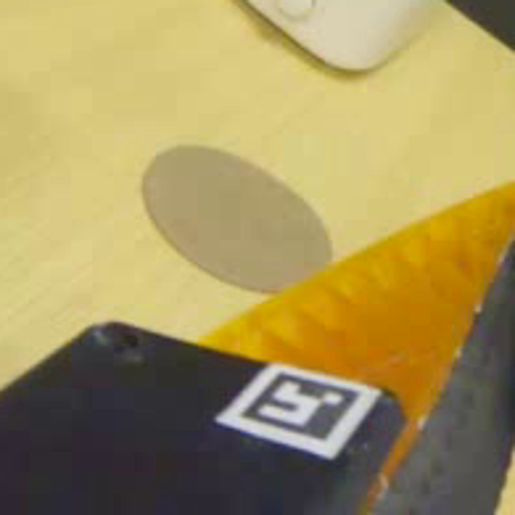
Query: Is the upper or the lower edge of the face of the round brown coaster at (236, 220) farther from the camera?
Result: Upper.
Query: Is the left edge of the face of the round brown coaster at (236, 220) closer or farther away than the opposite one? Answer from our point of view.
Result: Closer.
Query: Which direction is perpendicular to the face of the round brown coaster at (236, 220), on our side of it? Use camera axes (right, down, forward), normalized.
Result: [0.41, -0.56, -0.72]
